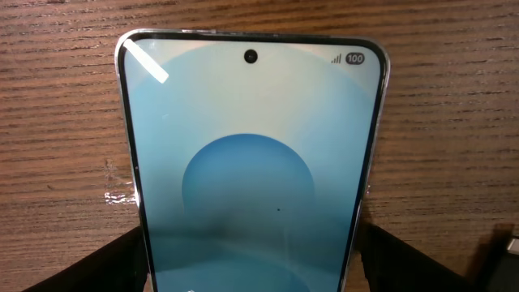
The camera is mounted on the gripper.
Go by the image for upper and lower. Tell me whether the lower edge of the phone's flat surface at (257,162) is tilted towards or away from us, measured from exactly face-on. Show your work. Normal (right, down, forward): x=0.02, y=0.33, z=-0.94
Result: away
